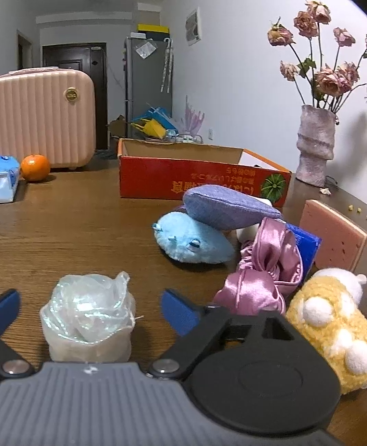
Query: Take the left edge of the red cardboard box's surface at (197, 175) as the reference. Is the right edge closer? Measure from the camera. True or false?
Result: False.
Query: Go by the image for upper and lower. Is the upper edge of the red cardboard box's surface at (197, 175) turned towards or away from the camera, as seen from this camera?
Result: Towards.
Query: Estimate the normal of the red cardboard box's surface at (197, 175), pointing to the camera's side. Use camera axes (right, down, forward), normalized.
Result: [0.20, 0.48, -0.85]
